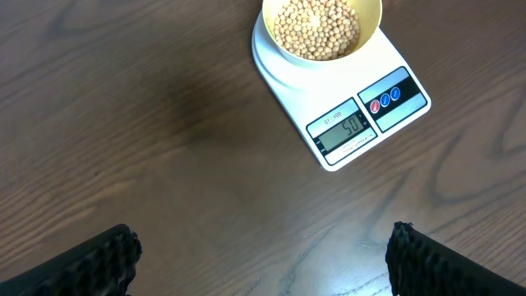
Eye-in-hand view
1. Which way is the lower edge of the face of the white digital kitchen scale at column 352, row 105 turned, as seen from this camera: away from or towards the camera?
towards
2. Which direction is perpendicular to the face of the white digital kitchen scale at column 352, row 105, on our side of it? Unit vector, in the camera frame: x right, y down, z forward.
(0.01, -0.08, -1.00)
